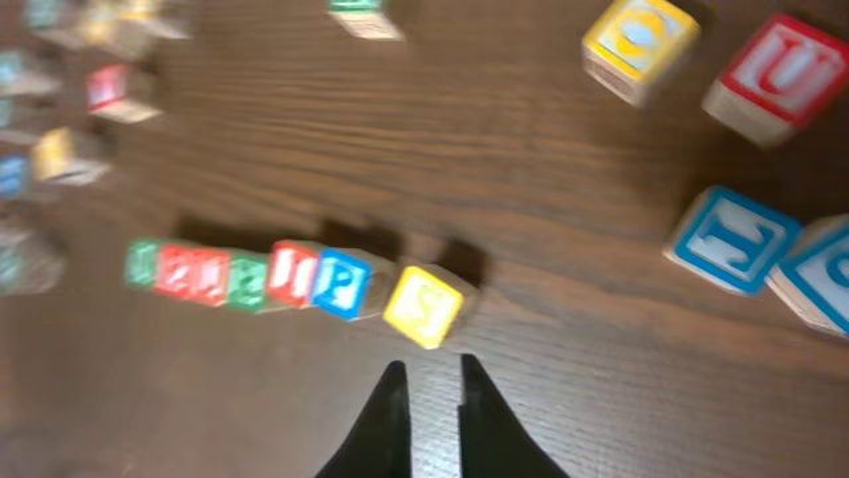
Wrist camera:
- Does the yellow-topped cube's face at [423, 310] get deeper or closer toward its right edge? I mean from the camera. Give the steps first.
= Normal (right, down, forward): [-0.36, -0.05, -0.93]
Result: closer
